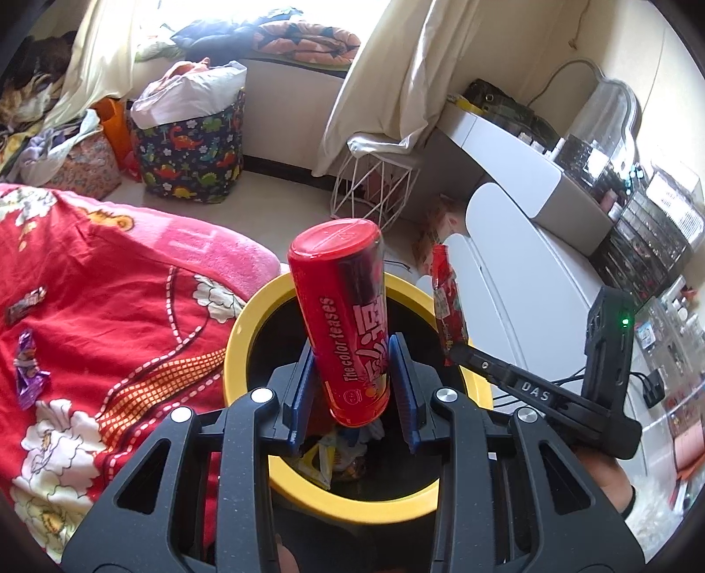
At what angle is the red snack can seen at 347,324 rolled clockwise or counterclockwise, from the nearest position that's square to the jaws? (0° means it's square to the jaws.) counterclockwise by 7 degrees
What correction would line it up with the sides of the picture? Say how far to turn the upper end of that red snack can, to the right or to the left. turn it to the right by 8 degrees
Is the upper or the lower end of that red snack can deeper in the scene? the lower end
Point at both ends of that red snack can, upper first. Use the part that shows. 333,219 and 362,427
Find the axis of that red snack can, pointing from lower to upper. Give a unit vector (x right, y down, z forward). [-0.10, -0.89, -0.45]
